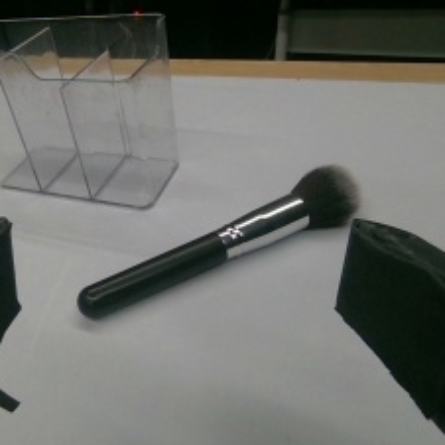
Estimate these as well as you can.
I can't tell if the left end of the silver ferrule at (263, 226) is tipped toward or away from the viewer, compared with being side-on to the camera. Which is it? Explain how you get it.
Ends: left (222, 245); right (306, 207)
Axis, right to left (right, down, forward): x=-0.85, y=0.38, z=-0.37
Result: Toward the viewer.
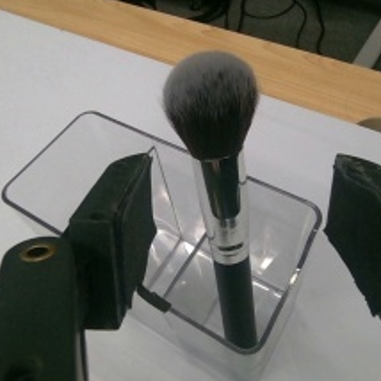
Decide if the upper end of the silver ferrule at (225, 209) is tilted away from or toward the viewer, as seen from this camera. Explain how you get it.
Ends: upper (218, 157); lower (232, 263)
Axis, lower to upper (right, down, forward): x=-0.15, y=-0.87, z=-0.48
Result: Toward the viewer.
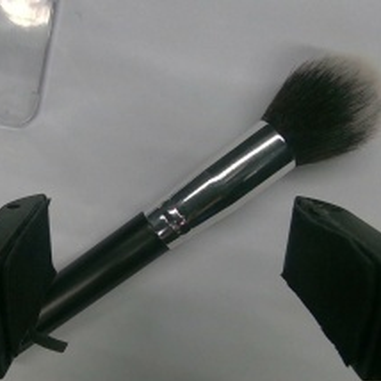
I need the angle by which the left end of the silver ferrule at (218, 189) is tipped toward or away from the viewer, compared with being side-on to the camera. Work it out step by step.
Ends: left (156, 234); right (285, 141)
Axis, right to left (right, down, forward): x=-0.81, y=0.59, z=-0.04
Result: 6° toward the viewer.
